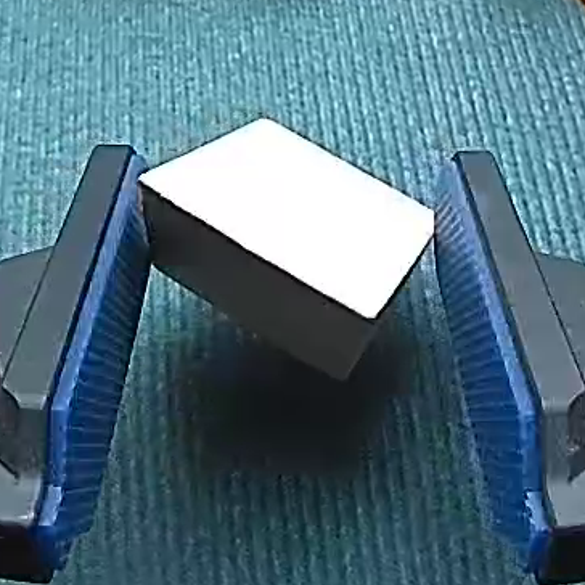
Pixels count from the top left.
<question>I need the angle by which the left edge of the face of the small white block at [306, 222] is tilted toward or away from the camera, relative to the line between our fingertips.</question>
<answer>8° toward the camera</answer>
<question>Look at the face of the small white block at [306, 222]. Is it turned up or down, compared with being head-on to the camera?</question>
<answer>up</answer>
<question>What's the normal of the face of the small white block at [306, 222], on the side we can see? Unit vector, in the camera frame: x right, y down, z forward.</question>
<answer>[0.15, -0.58, -0.80]</answer>
